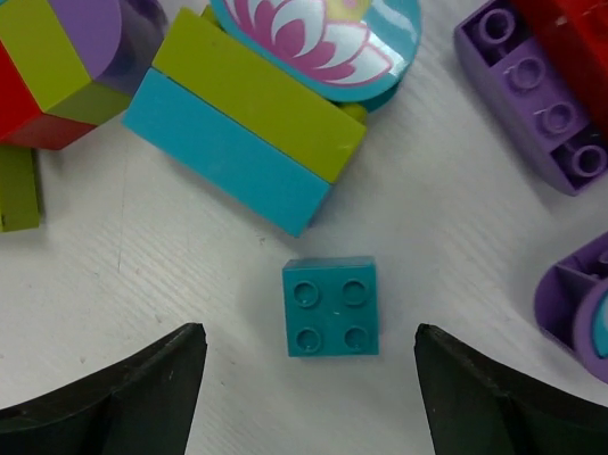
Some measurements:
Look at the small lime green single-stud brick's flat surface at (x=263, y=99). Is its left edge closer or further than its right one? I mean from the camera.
further
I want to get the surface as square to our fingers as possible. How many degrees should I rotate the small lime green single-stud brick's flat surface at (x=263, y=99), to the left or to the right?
turn it to the right by 5 deg
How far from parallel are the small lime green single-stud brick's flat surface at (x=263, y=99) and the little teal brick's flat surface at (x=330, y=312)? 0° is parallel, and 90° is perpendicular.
1 deg
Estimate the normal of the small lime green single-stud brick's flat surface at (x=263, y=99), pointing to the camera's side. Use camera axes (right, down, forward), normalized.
[-0.09, 0.09, -0.99]
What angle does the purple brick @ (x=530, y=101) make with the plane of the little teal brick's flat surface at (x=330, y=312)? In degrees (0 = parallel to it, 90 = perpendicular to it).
3 deg
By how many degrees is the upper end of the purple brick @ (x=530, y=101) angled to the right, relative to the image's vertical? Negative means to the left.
-35
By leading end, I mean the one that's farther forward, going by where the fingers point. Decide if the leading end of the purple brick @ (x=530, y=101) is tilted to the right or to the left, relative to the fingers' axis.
to the left
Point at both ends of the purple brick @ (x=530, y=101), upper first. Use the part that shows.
(x=470, y=15) and (x=589, y=186)
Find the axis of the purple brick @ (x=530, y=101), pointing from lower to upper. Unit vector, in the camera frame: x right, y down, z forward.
[-0.61, -0.79, 0.01]
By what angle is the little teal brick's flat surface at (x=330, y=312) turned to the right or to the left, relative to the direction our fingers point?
to the left by 4 deg
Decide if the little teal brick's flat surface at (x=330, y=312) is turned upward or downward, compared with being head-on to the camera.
downward
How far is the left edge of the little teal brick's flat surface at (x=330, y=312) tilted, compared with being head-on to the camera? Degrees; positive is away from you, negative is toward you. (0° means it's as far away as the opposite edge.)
1
